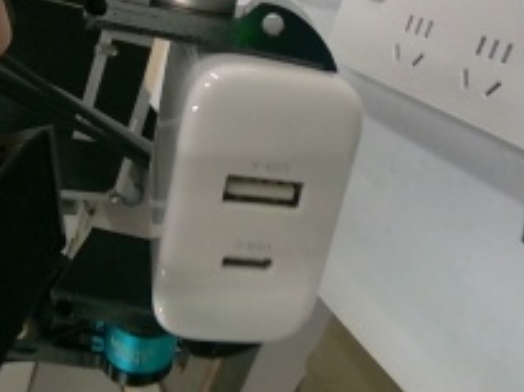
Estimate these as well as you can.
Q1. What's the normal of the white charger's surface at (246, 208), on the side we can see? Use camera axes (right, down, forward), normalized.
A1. (0.18, 0.45, -0.88)

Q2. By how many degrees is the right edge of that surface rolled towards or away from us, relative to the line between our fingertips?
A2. 7° away from us

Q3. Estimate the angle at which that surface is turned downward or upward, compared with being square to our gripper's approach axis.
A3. 1° downward

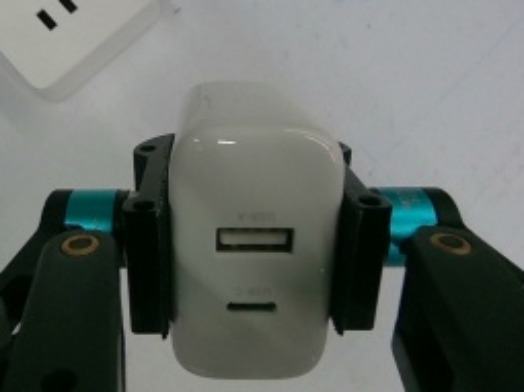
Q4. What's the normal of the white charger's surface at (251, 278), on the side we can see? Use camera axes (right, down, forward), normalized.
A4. (0.14, 0.37, -0.92)

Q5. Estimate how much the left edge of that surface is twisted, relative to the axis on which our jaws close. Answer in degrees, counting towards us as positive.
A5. -1

